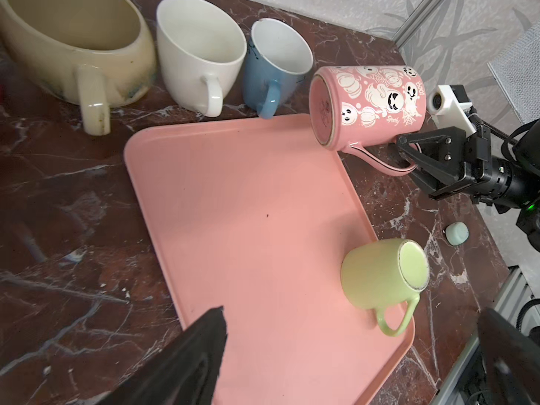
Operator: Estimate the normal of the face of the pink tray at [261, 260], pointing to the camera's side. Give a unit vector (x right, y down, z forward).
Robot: (0.32, -0.33, -0.89)
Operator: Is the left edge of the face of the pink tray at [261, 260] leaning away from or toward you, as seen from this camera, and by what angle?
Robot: 17 deg toward
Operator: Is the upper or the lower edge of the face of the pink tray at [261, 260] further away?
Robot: upper
